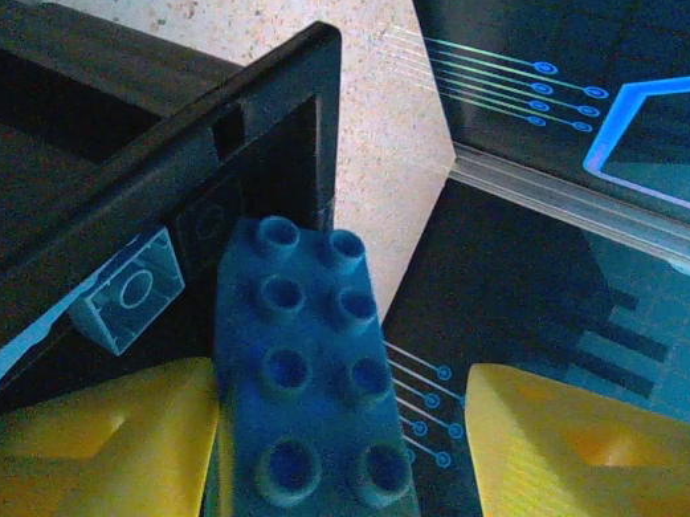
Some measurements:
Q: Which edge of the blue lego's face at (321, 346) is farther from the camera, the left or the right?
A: Right.
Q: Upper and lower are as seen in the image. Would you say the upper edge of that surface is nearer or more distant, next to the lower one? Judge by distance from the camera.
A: More distant.
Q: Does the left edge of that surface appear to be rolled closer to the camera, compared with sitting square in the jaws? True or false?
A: True.
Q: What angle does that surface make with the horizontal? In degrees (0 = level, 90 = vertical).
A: 80 degrees.
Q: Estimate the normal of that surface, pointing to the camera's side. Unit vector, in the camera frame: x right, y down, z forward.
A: [0.24, -0.63, -0.74]
